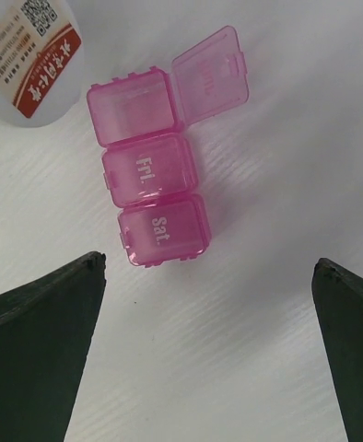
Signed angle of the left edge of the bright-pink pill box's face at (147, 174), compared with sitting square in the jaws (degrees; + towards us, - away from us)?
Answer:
-8
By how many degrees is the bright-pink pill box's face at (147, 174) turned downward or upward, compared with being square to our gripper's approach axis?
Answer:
42° up.
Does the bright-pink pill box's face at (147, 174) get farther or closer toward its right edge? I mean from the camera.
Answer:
Closer.
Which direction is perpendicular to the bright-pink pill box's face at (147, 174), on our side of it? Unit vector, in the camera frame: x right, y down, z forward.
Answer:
x=-0.22, y=0.13, z=-0.97
